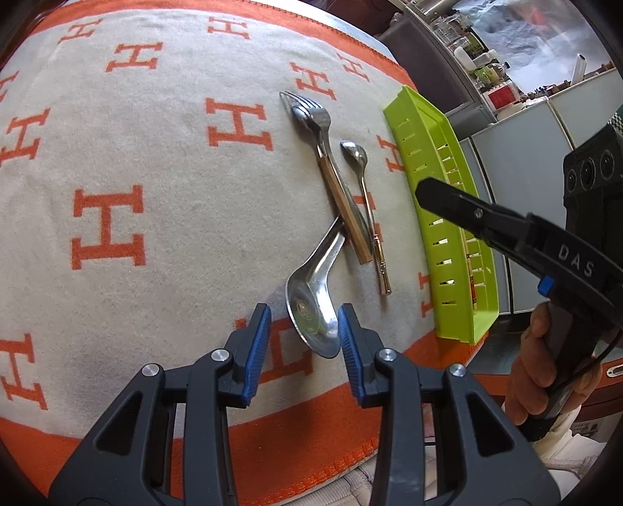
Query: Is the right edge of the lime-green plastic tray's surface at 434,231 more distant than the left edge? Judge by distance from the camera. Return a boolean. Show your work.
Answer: Normal (right, down, forward): x=-0.89, y=0.07, z=-0.45
Result: False
